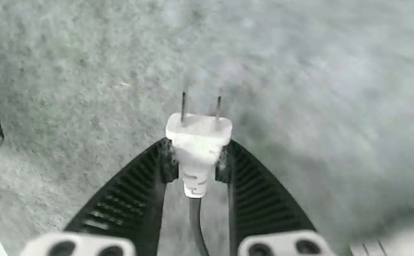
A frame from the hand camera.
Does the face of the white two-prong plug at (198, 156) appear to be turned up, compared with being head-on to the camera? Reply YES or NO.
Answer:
NO
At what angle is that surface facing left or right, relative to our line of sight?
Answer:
7° left
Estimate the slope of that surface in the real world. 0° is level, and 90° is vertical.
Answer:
13°
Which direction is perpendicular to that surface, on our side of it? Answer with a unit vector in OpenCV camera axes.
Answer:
[-0.07, 0.60, -0.79]
